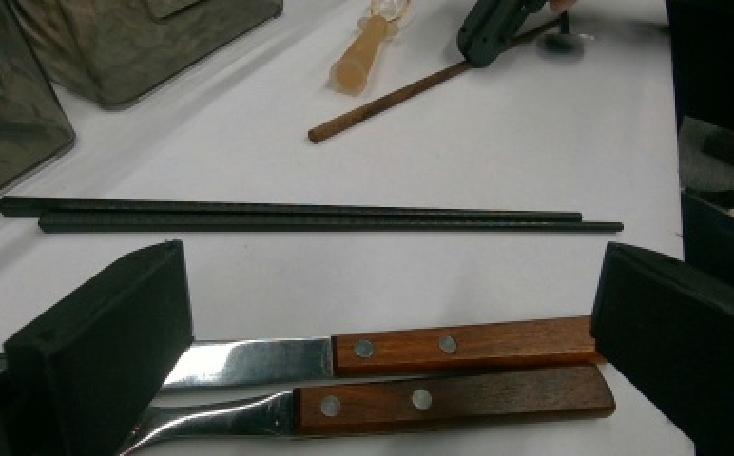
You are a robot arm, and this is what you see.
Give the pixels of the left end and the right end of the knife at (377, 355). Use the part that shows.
(163, 369) and (596, 338)
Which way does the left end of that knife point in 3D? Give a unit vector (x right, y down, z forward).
(-0.99, 0.05, -0.10)
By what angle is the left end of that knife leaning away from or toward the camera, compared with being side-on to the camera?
8 degrees toward
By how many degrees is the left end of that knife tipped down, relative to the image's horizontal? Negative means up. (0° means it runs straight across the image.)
4
